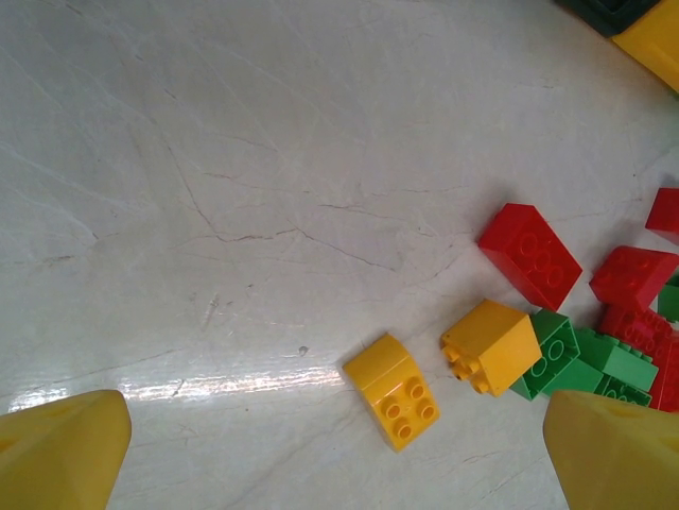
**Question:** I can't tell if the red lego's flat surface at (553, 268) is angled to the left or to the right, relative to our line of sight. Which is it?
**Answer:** To the right

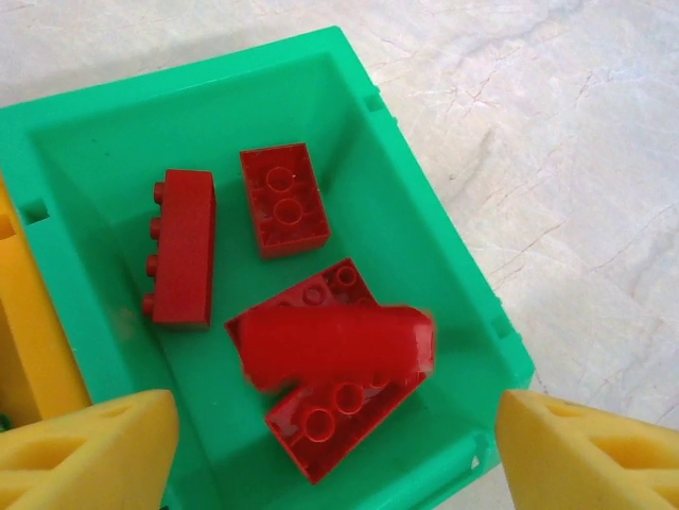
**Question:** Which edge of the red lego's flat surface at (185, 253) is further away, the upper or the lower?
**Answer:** The upper edge

